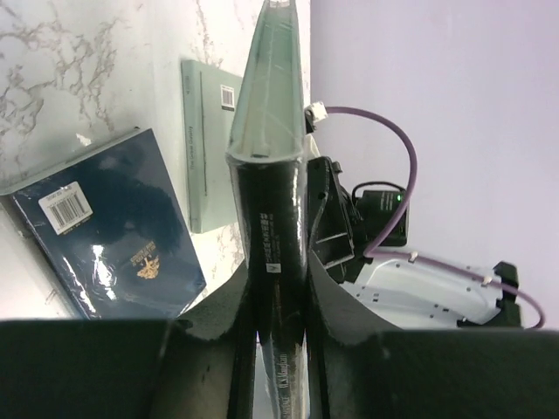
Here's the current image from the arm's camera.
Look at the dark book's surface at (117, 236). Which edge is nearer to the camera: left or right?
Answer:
left
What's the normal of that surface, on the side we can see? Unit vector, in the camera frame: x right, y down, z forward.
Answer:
x=0.91, y=0.05, z=-0.42
